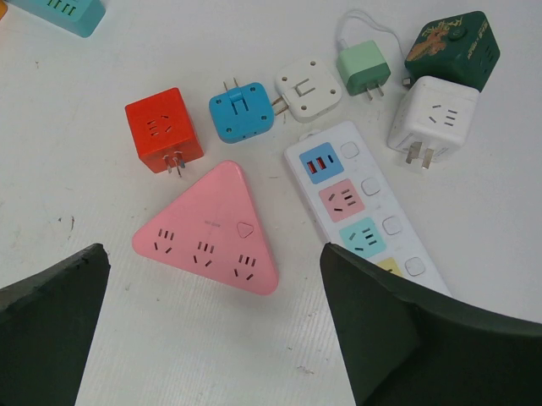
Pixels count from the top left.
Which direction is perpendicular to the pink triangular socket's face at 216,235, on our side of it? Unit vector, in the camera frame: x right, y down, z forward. [-0.03, 0.00, -1.00]
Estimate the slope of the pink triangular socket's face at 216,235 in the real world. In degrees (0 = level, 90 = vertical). 12 degrees
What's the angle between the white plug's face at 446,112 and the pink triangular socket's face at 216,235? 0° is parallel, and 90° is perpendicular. 11 degrees
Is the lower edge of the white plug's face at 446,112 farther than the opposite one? no
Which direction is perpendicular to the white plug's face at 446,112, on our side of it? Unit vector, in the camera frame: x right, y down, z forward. [0.00, -0.19, -0.98]
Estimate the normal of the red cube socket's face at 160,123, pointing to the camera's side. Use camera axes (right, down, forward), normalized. [0.05, -0.20, -0.98]
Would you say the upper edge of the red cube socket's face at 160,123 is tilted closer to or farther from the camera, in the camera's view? farther
